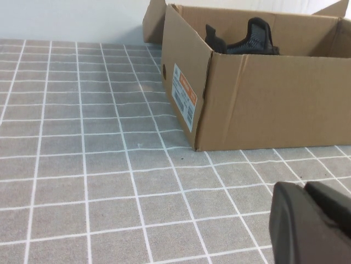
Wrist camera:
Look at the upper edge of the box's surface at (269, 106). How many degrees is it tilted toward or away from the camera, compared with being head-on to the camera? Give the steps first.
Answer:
Normal (right, down, forward): x=0.23, y=0.57, z=-0.79
Result: 35 degrees toward
